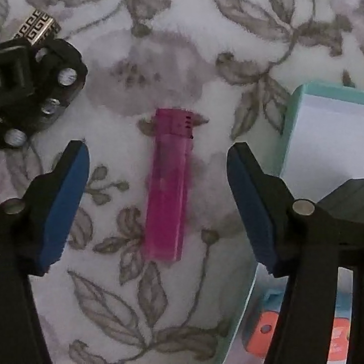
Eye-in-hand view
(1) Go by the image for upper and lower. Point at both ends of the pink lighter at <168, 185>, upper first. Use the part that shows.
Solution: <176, 109> and <158, 260>
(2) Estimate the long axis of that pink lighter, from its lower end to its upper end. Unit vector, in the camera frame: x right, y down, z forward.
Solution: (0.11, -0.99, -0.02)
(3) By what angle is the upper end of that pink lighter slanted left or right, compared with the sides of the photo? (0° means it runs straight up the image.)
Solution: right by 7 degrees
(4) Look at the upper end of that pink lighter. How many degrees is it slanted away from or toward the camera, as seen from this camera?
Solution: toward the camera by 2 degrees
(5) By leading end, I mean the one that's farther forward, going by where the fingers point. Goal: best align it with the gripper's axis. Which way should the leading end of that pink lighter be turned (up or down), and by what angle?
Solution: turn it down by 56 degrees
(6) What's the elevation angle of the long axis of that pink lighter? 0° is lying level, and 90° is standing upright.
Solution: 2 degrees
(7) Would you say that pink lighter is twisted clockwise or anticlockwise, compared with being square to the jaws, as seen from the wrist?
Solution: clockwise
